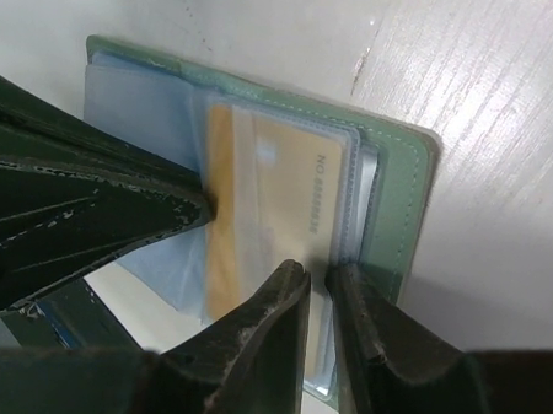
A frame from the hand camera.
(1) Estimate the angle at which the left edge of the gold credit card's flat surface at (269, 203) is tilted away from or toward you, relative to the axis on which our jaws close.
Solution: 34° away
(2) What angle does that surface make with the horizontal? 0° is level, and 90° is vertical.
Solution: 2°
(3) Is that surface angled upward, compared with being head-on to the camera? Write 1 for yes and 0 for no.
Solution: 0
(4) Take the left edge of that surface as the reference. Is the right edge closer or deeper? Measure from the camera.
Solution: closer
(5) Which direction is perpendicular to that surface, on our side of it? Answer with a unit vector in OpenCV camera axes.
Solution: (-0.64, 0.24, -0.73)
